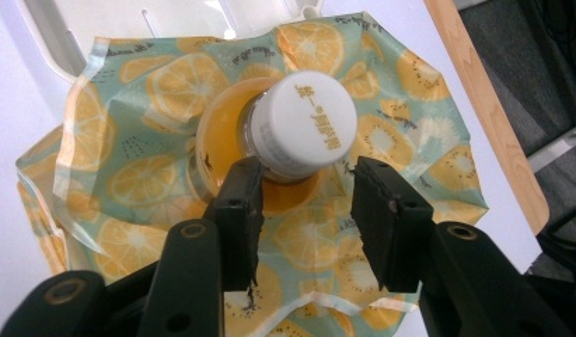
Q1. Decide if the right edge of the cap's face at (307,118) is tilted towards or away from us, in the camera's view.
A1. away

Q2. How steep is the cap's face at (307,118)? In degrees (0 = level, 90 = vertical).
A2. 9°

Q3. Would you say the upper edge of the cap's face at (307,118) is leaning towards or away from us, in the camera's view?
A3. away

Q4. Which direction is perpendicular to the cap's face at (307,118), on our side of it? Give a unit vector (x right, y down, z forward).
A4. x=0.20, y=-0.14, z=-0.97

